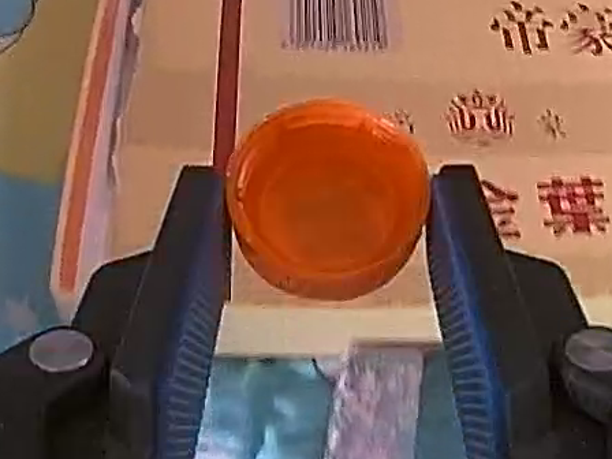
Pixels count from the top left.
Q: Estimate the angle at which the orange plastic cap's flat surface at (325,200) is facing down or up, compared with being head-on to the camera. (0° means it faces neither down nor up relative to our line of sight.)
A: 3 deg up
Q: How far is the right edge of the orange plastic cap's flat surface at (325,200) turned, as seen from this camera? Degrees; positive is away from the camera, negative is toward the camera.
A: 2
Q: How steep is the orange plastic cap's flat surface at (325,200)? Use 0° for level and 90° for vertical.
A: 30 deg
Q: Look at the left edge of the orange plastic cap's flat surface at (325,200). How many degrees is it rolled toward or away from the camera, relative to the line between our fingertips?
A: 2 deg toward
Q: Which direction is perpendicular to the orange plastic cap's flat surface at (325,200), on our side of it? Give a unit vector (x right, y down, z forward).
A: x=0.01, y=-0.01, z=-1.00
